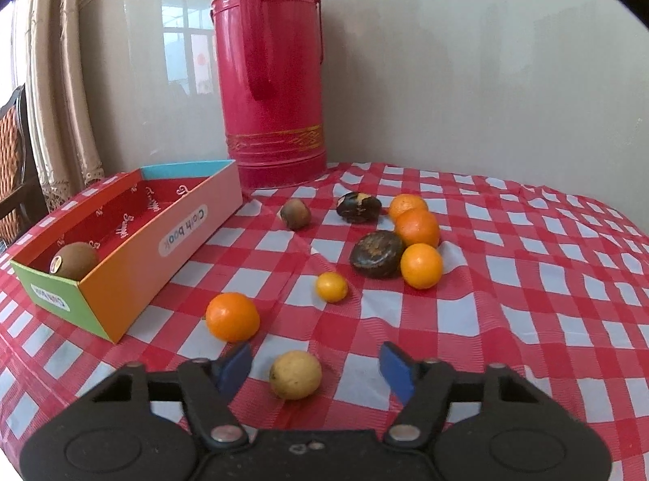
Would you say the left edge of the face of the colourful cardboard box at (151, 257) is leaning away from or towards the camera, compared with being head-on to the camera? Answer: Towards.
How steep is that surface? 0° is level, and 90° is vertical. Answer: 89 degrees.
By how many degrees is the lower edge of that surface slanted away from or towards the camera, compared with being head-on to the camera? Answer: 9 degrees away.
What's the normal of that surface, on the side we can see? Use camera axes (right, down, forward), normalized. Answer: [0.97, 0.11, -0.20]
